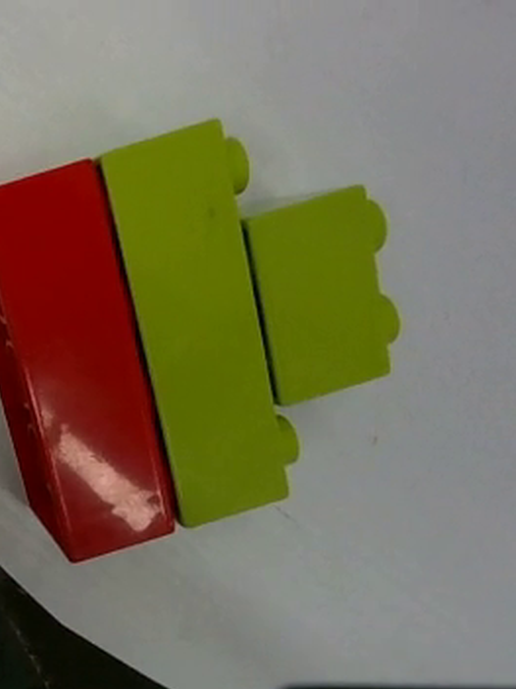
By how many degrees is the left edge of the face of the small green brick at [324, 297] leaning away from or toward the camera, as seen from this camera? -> Toward the camera by 34 degrees
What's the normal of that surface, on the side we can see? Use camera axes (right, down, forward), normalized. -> x=0.51, y=0.05, z=-0.86
